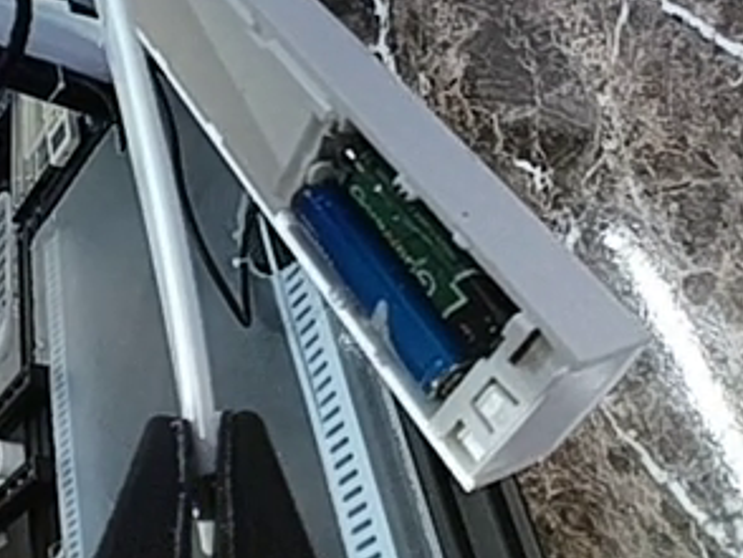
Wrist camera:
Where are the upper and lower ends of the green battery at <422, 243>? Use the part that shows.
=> <341, 147> and <502, 339>
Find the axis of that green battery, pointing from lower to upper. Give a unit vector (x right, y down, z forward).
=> (-0.53, -0.70, 0.48)
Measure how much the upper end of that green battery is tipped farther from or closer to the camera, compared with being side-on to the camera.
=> 29° farther.
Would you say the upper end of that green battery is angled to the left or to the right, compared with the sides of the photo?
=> Left.
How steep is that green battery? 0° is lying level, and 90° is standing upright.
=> 11°.
